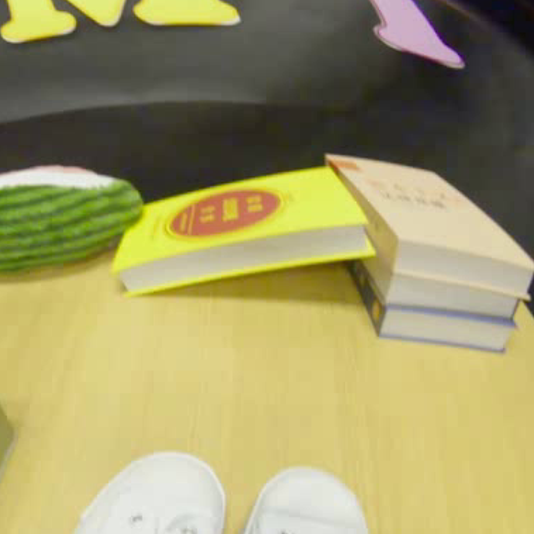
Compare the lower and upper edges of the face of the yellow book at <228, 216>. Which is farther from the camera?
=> upper
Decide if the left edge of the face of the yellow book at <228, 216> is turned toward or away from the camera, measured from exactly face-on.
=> away
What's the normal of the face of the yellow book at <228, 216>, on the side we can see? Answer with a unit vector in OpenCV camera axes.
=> (-0.25, -0.80, -0.54)
